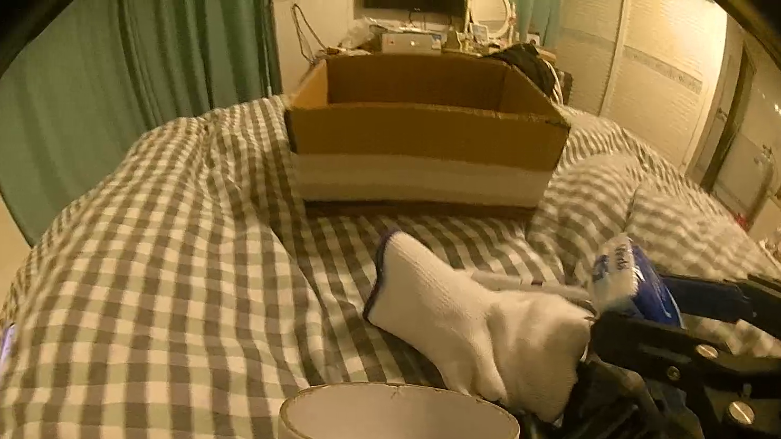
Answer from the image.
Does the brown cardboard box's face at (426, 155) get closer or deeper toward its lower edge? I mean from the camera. Deeper.
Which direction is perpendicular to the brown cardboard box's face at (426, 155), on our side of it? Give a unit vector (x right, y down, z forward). x=0.02, y=0.66, z=-0.75
